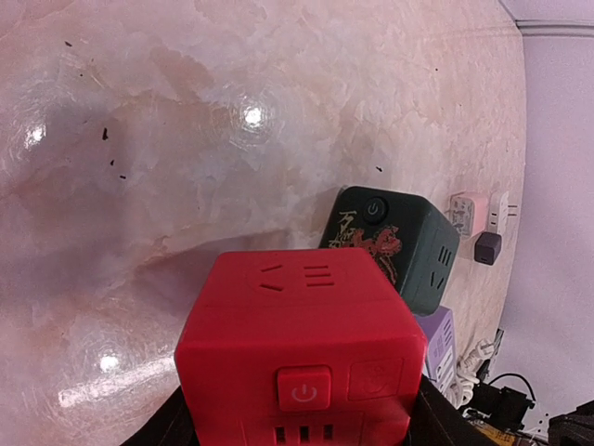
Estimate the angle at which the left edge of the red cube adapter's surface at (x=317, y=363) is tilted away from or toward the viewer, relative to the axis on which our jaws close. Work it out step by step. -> Normal (right, down, forward): (0.06, 0.23, -0.97)
Line between the fingertips: (1.00, -0.02, -0.01)
Result: 3 deg toward the viewer
